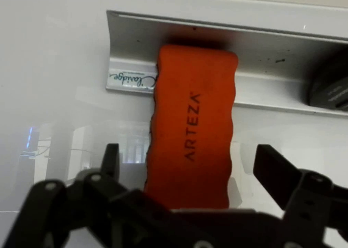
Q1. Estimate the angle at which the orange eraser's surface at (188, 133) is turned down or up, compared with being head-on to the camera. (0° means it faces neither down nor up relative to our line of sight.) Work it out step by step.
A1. Normal (right, down, forward): (0.14, -0.12, -0.98)
Result: up by 5 degrees

